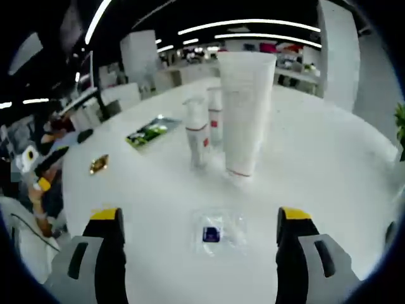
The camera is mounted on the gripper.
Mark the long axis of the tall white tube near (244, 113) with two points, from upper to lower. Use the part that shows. (246, 51) and (237, 175)
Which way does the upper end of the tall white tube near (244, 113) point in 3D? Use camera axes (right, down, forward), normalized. [-0.07, -0.78, -0.62]
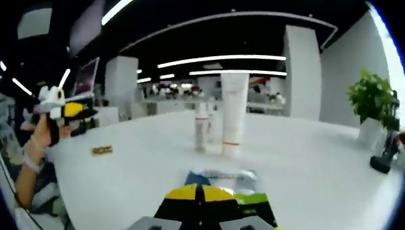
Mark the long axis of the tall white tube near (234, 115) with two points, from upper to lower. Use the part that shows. (235, 73) and (230, 157)
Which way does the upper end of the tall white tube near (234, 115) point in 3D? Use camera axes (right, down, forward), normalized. [0.04, -0.99, -0.11]
